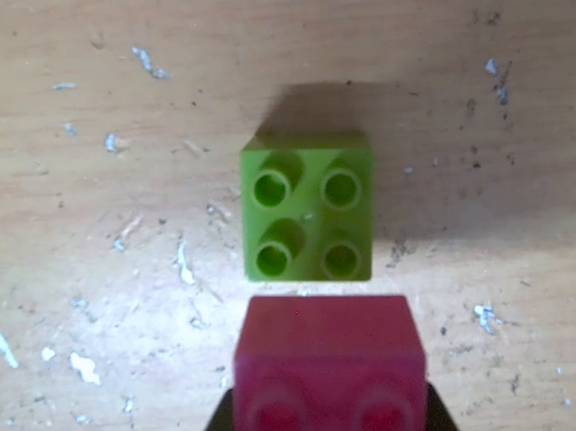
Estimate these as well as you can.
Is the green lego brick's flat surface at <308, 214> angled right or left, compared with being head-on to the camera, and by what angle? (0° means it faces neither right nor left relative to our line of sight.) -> 0°.
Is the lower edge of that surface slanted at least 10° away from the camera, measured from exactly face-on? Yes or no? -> Yes.
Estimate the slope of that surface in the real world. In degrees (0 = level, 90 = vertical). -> 2°.
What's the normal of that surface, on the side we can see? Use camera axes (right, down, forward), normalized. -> [-0.04, 0.32, -0.95]
